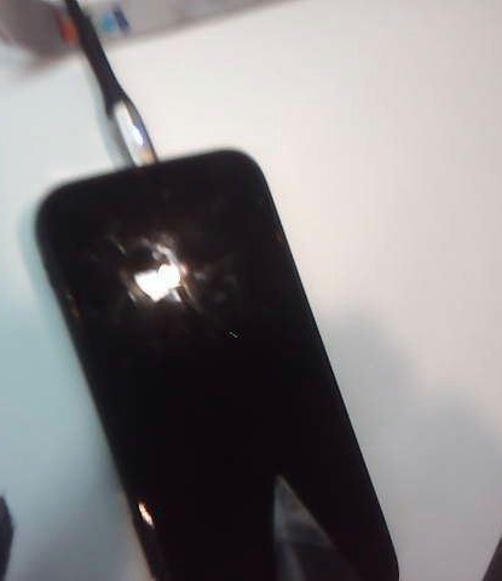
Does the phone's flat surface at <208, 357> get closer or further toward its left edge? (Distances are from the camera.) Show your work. Normal (right, down, forward): (0.55, -0.08, -0.83)
Result: closer
